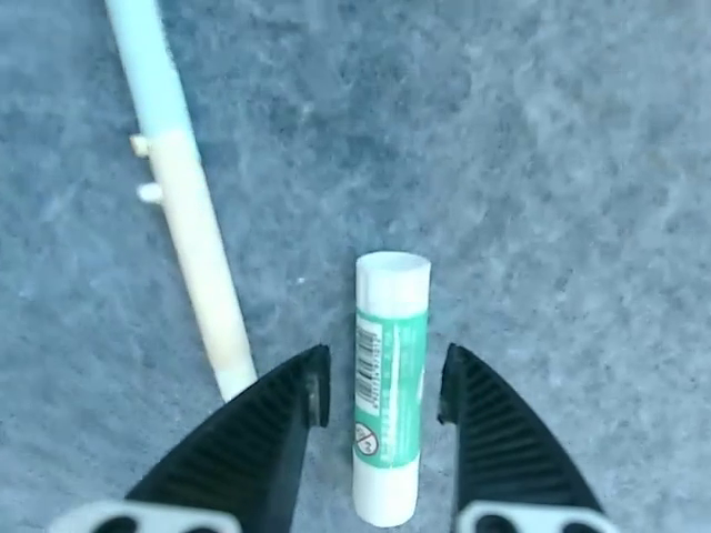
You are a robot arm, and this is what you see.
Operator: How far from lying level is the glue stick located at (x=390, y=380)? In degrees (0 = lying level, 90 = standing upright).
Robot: 1 degree
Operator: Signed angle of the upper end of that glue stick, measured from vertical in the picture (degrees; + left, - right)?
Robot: -2
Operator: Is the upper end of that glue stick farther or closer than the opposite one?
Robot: closer
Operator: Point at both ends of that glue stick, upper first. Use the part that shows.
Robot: (x=394, y=251) and (x=385, y=527)
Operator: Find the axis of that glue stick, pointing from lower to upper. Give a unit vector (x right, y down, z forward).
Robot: [0.01, -0.95, -0.30]
